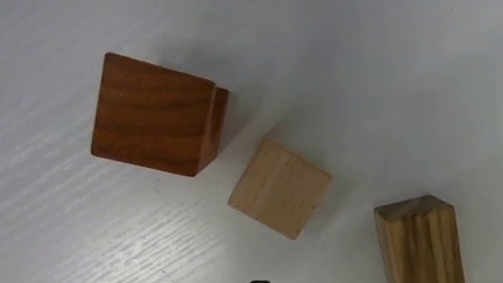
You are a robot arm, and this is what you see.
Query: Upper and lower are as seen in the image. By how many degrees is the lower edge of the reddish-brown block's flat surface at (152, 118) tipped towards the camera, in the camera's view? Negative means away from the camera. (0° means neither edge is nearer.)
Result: -1
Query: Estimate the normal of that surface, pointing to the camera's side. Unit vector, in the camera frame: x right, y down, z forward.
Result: (-0.03, 0.05, -1.00)
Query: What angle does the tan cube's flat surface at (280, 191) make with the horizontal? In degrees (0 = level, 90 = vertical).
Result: 1 deg.
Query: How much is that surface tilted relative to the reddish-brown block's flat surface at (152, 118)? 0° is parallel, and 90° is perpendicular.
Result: 0 deg.
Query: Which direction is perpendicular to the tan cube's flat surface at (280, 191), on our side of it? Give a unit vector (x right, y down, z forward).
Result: (-0.03, 0.05, -1.00)
